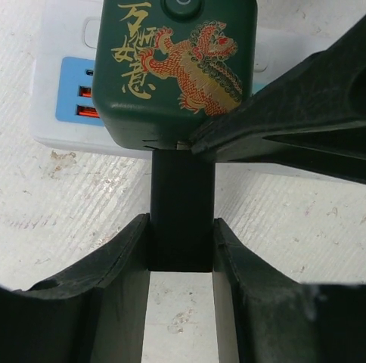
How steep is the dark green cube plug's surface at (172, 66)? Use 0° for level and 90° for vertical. 12 deg.
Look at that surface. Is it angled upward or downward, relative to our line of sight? Up.
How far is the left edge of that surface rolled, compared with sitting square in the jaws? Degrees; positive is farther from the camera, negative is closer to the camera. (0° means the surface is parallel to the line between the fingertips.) -5
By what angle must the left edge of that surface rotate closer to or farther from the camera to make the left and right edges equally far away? Turn it 1 deg farther from the camera.
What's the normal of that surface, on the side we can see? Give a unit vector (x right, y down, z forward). (0.05, -0.10, -0.99)
